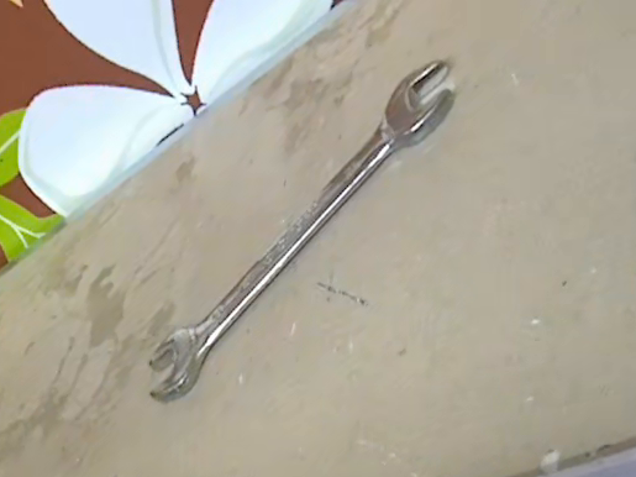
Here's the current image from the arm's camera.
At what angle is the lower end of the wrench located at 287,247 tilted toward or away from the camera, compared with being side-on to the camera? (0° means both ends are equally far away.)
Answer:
Away by 5°
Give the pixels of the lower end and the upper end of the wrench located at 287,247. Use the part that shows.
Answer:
151,393 and 451,71
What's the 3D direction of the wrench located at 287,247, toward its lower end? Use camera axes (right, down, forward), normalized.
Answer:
(-0.75, 0.65, 0.06)
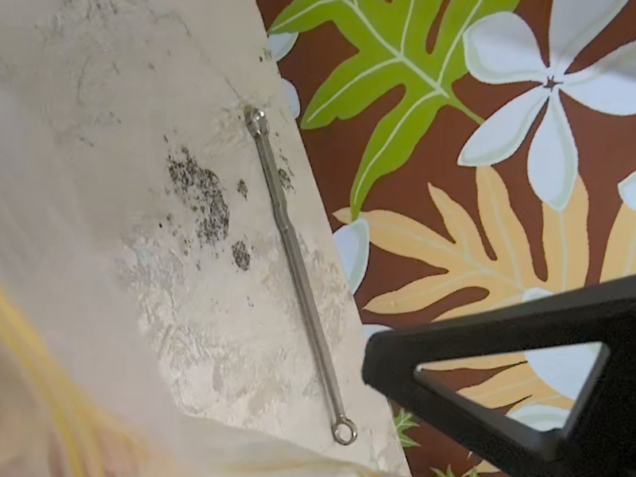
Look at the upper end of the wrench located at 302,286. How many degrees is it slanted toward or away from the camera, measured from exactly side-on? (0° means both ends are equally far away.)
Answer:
Away by 5°
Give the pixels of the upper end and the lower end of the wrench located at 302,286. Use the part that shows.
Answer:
250,104 and 347,445
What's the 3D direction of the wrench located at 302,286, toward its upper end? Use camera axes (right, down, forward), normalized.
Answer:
(-0.31, -0.94, 0.15)
